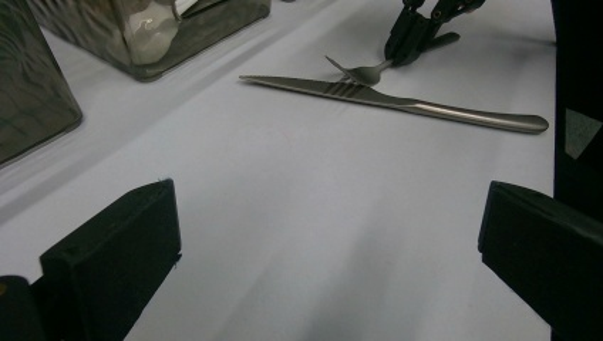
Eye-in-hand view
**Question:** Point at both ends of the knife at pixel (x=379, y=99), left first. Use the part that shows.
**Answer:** (x=240, y=73) and (x=546, y=131)

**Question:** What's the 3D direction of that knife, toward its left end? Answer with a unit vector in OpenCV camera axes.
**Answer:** (-0.98, -0.18, -0.02)

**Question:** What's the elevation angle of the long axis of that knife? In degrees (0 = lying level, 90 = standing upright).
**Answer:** 1°

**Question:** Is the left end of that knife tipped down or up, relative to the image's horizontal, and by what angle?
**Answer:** 11° up

